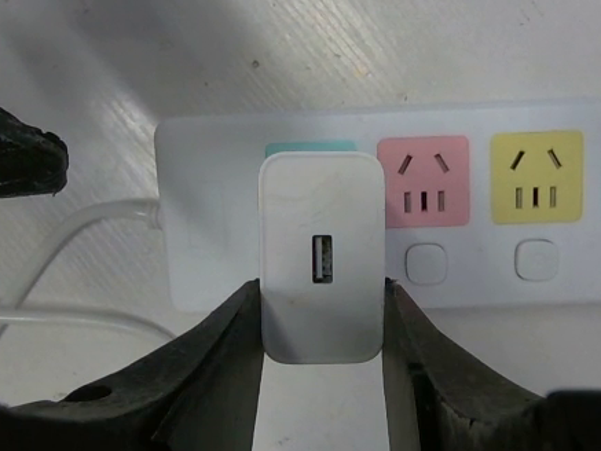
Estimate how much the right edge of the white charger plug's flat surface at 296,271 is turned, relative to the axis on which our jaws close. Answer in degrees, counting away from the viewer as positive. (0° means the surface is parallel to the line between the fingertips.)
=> 2
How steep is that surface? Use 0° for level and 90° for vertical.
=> 4°
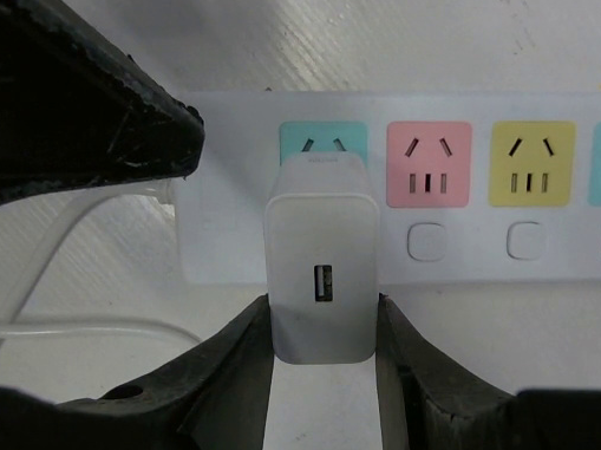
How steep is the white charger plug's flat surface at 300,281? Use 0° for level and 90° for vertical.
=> 3°
